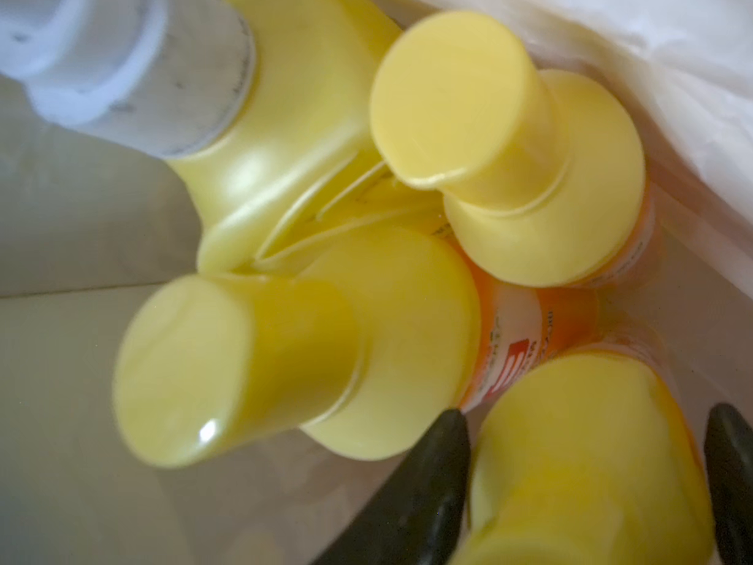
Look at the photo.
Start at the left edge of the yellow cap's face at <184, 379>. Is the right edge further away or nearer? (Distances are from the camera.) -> Nearer.
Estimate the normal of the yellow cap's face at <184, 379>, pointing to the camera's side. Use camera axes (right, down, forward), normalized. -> [-0.63, -0.03, -0.77]
